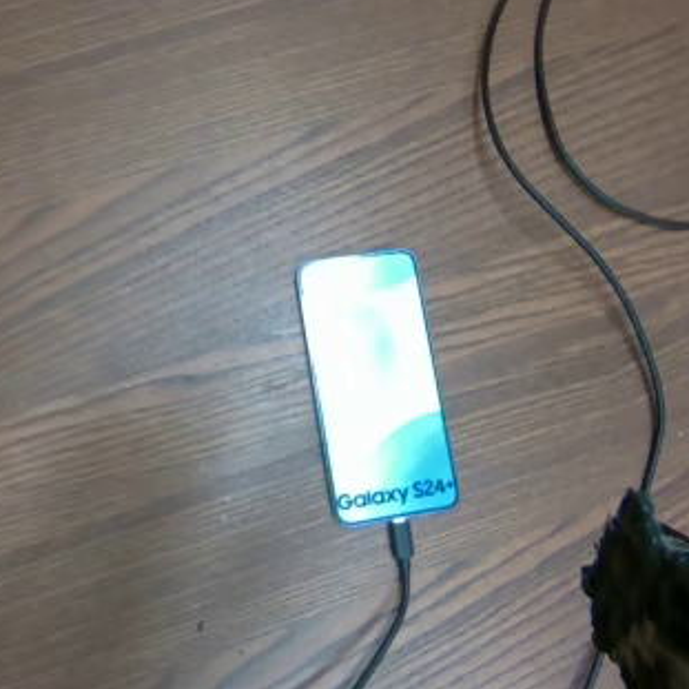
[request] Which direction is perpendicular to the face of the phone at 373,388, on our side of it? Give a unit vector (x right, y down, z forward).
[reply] (0.17, -0.12, -0.98)
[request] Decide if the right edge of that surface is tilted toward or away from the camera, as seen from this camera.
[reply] away
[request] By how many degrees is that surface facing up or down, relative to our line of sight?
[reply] up by 3 degrees
